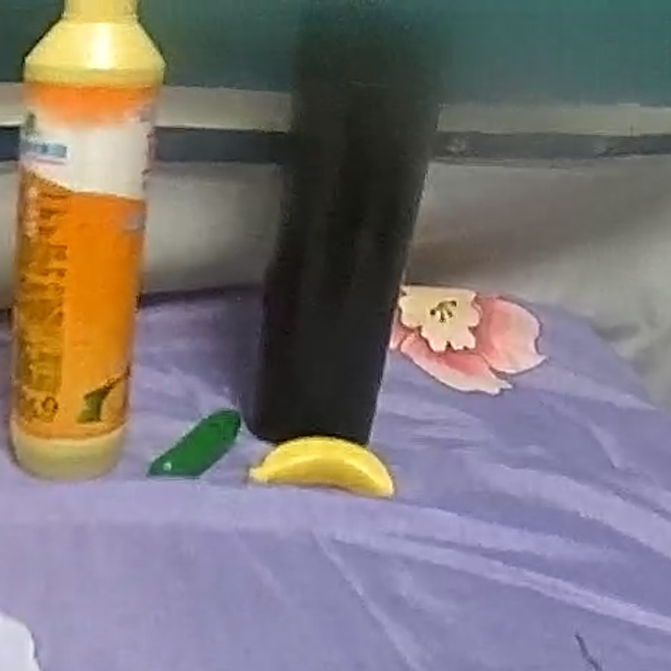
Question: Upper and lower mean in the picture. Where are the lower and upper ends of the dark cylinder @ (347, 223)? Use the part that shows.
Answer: (312, 448) and (380, 4)

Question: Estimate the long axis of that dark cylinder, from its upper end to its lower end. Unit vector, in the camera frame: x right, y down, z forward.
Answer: x=-0.15, y=0.93, z=0.33

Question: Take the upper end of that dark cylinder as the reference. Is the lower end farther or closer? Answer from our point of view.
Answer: farther

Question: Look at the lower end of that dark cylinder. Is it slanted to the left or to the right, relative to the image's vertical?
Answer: left

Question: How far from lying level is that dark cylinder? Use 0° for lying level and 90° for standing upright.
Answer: 86°

